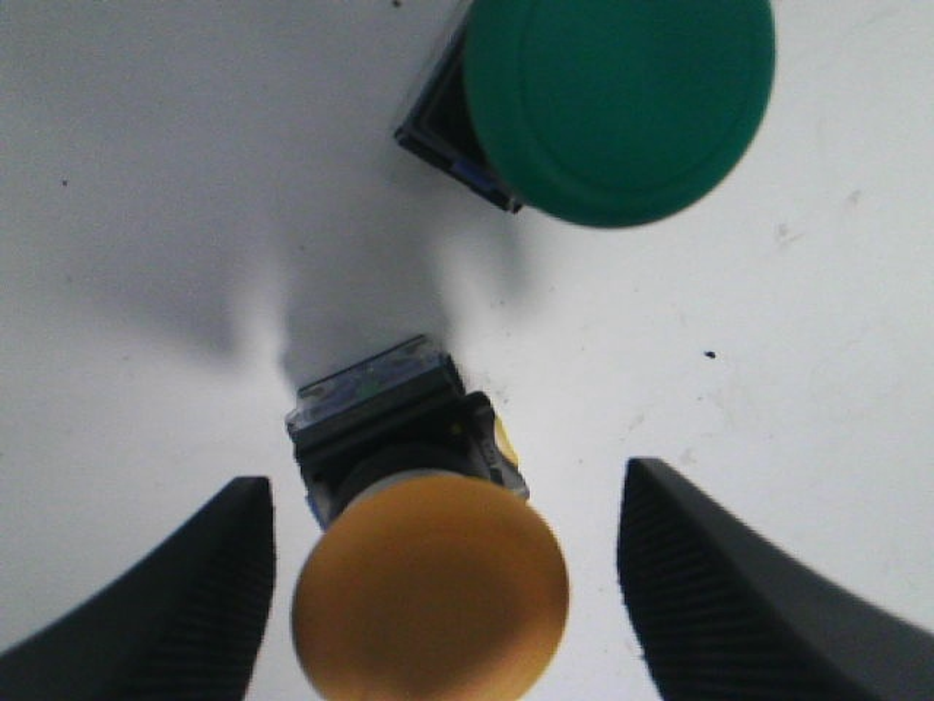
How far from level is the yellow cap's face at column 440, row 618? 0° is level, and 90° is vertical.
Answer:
8 degrees.
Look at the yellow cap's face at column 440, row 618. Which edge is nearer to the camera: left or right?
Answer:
The left edge.
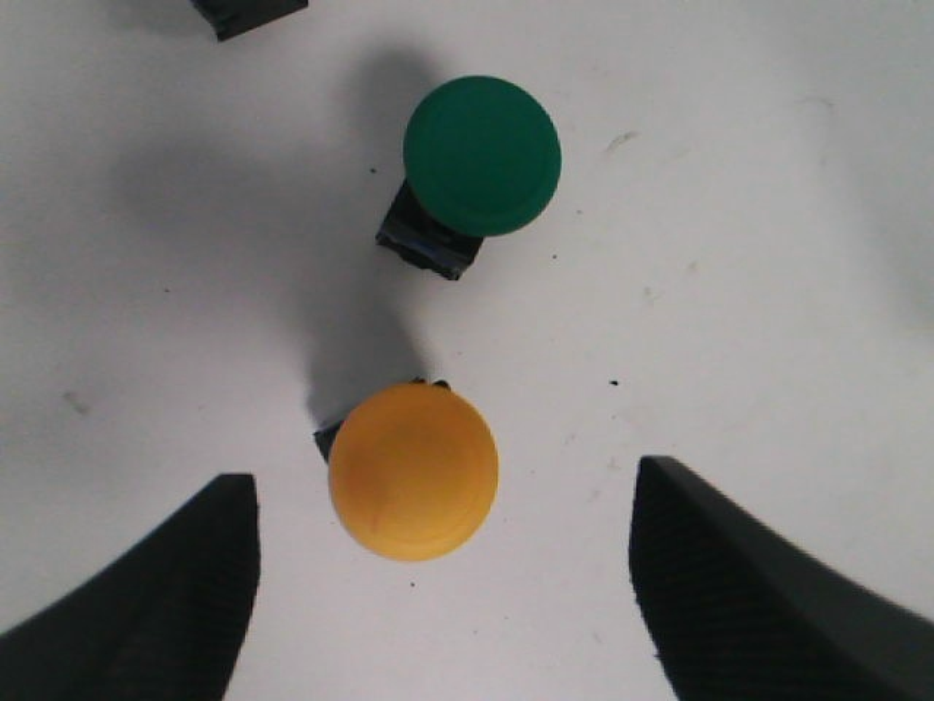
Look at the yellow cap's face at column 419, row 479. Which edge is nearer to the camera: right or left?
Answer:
The left edge.
